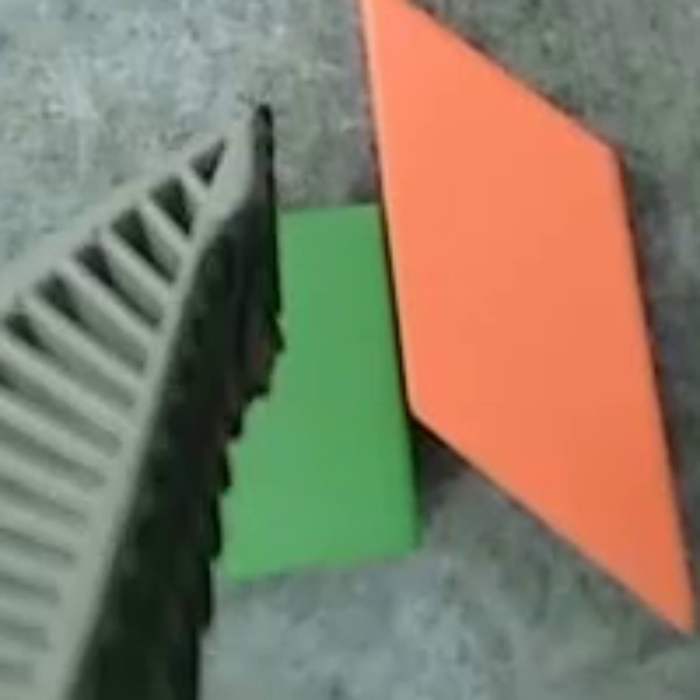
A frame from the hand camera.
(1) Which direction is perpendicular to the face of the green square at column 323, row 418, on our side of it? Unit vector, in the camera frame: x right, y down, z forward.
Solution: (-0.07, -0.03, -1.00)
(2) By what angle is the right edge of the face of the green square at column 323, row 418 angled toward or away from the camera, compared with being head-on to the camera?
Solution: toward by 5°
